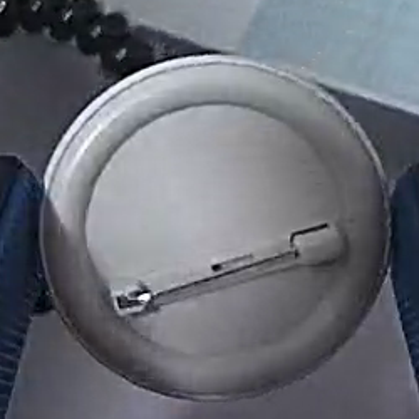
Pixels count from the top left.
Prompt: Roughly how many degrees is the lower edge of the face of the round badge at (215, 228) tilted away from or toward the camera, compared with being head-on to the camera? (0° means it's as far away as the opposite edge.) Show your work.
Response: Normal (right, down, forward): x=0.04, y=0.05, z=-1.00
Result: 4° away from the camera

